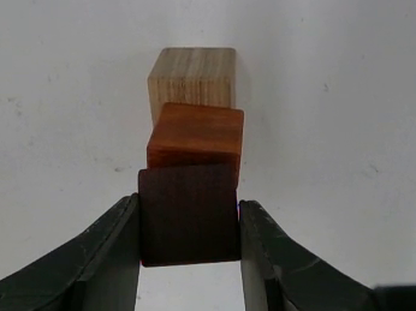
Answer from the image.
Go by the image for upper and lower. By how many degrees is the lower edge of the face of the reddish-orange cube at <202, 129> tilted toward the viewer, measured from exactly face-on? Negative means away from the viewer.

55

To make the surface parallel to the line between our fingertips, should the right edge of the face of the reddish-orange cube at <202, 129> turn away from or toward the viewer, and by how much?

turn it toward the viewer by 2°

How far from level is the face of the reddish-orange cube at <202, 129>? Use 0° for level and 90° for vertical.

86°

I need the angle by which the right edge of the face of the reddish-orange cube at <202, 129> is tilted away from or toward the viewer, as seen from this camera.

away by 2°

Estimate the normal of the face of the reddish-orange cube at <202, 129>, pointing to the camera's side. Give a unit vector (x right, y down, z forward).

x=0.03, y=-0.79, z=-0.62

